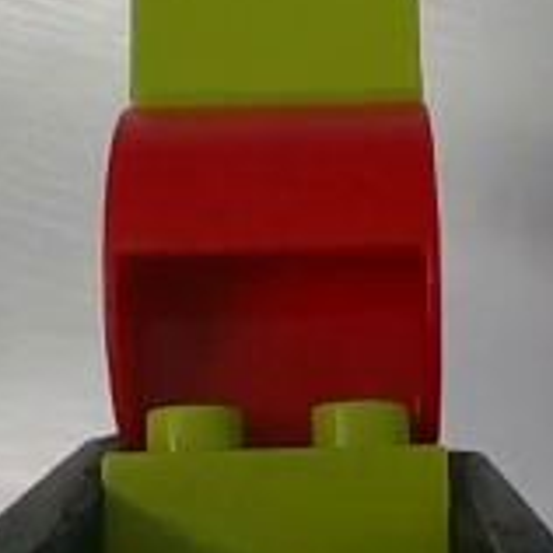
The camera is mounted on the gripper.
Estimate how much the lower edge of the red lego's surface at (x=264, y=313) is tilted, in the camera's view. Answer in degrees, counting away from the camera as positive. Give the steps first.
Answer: Normal (right, down, forward): [-0.03, -0.05, -1.00]
Result: -1
